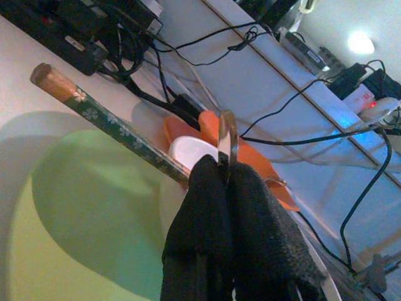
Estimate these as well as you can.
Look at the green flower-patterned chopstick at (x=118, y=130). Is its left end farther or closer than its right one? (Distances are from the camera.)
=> Closer.
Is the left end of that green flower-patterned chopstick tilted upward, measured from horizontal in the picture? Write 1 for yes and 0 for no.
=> 1
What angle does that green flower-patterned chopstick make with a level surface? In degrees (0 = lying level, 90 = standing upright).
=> 14 deg.
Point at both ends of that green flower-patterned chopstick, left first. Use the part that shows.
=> (x=34, y=69) and (x=188, y=181)
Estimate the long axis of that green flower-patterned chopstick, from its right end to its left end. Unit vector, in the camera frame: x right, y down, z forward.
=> [-0.58, -0.52, -0.63]
